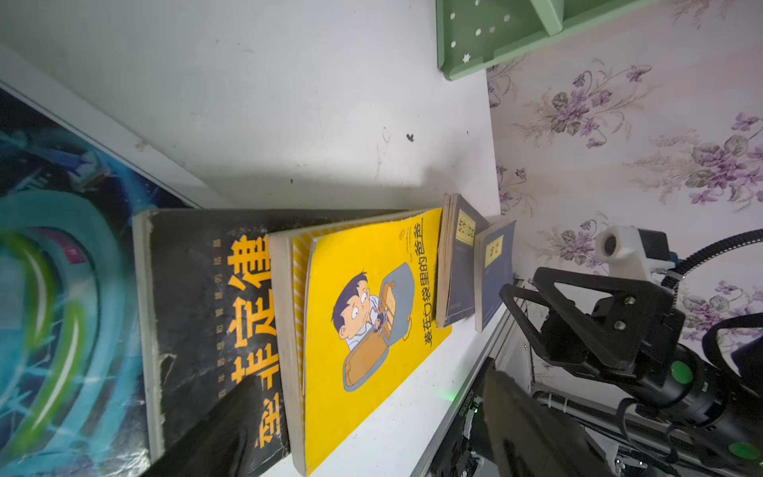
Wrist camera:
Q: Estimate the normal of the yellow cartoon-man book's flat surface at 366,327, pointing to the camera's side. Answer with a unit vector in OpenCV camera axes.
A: (0.80, 0.12, -0.59)
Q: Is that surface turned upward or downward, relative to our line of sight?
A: down
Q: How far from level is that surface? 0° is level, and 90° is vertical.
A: 9°
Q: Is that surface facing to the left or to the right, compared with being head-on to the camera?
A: right
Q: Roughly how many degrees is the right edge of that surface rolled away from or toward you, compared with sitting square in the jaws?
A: 51° away
